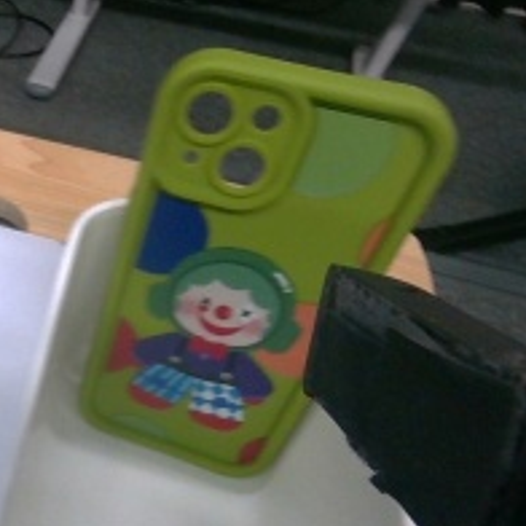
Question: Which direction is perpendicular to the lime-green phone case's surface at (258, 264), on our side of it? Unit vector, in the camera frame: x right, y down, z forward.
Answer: (0.03, 0.52, -0.86)

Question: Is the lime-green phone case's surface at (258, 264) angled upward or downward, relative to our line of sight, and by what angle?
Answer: 31° down.

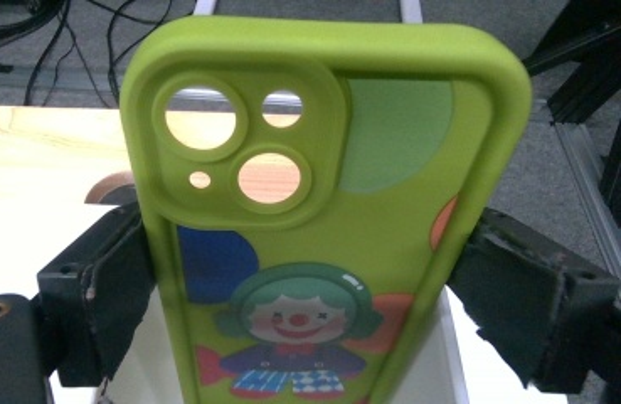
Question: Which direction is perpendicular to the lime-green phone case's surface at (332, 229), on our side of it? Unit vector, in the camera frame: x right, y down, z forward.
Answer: (0.09, 0.54, -0.84)

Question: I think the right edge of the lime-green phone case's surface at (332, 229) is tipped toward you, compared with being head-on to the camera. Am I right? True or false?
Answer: False.

